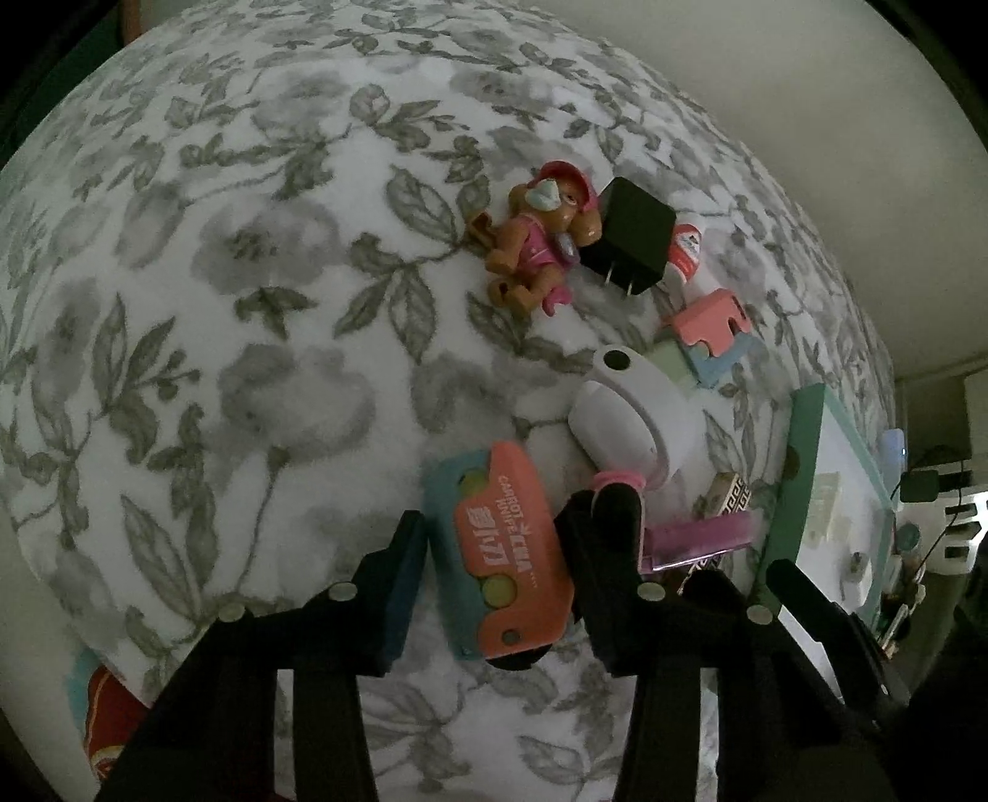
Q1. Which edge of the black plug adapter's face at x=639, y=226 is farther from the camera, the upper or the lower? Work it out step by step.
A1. Normal (right, down, forward): x=0.24, y=-0.10, z=-0.97
Result: Upper.

